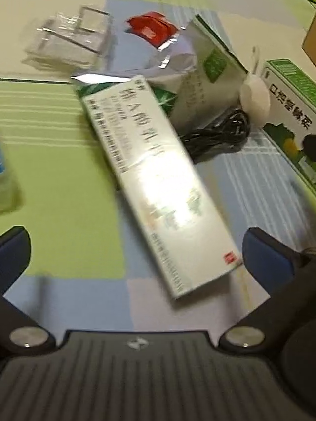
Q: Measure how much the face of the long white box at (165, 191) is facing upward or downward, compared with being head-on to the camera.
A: 18 degrees up
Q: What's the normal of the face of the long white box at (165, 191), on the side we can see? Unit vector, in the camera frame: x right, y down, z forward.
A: x=-0.01, y=-0.25, z=-0.97
